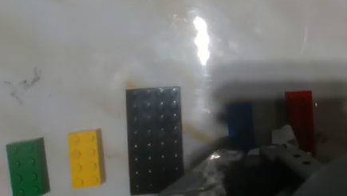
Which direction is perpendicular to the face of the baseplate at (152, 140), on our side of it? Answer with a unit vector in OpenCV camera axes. [-0.08, 0.08, -0.99]
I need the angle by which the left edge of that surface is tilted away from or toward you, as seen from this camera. Away by 8°.
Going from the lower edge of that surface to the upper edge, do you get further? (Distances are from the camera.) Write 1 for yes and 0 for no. 0
